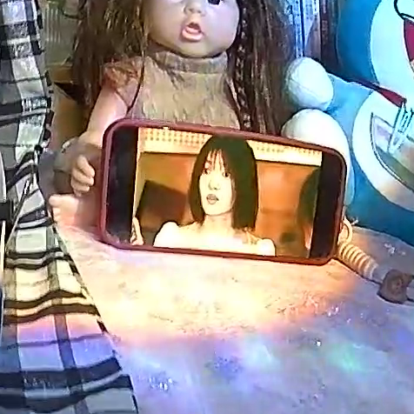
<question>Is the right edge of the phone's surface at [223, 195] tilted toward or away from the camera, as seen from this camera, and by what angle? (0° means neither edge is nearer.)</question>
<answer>Away by 20°</answer>
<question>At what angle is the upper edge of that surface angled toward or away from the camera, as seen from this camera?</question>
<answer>Toward by 9°</answer>
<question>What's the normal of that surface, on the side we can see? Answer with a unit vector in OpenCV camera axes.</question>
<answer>(0.32, 0.17, -0.93)</answer>
